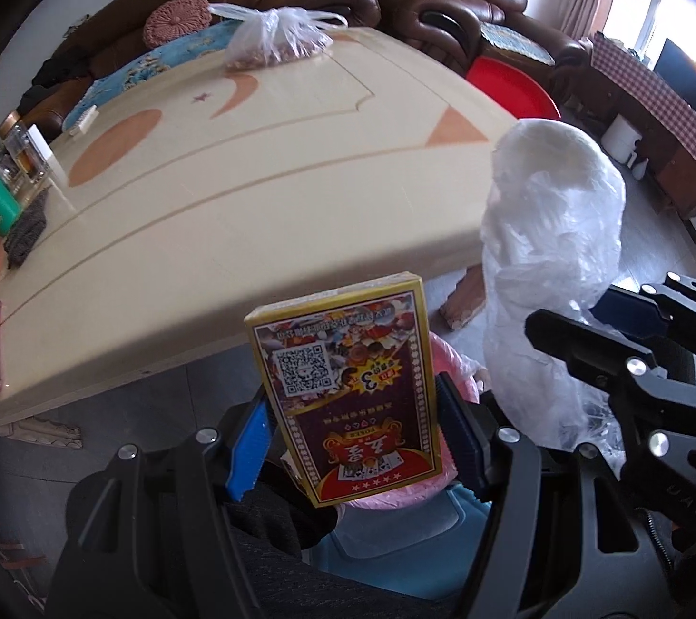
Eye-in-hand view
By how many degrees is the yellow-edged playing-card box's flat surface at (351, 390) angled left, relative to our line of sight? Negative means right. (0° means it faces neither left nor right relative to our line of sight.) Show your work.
Normal (right, down, forward): [0.11, 0.20, -0.97]
Result: -8
